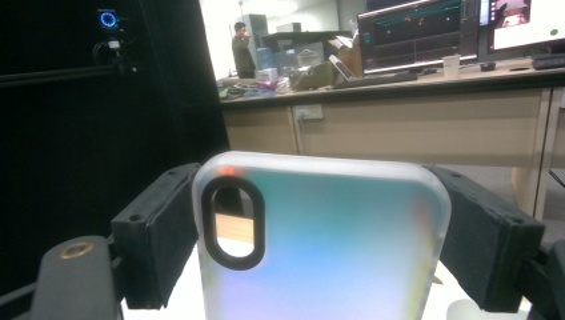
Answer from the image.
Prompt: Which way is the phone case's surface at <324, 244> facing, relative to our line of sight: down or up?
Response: down

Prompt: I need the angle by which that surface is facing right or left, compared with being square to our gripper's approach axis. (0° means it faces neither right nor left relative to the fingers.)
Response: left by 5 deg

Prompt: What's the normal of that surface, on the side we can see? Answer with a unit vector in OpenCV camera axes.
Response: x=-0.09, y=0.30, z=-0.95

